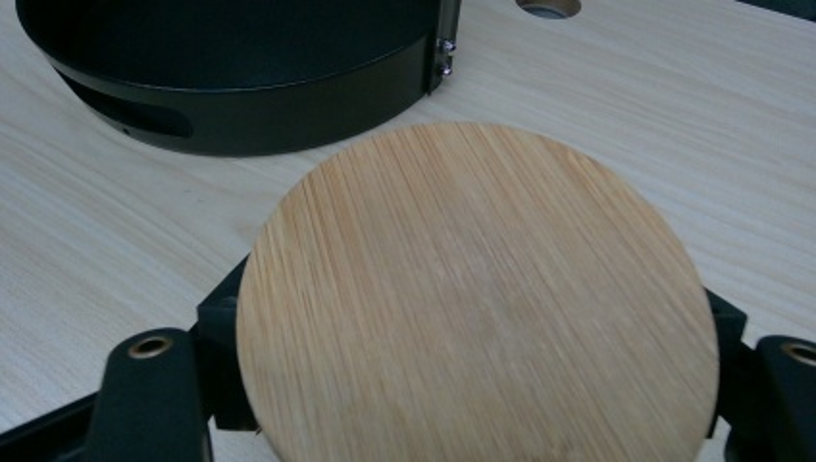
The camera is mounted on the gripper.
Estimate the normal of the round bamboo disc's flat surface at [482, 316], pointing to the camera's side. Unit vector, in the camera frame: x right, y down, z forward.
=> [0.00, -0.52, -0.86]
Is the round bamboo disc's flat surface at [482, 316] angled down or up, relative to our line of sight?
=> up
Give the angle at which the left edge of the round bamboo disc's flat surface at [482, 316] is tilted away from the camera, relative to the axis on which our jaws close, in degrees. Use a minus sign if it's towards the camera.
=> 1
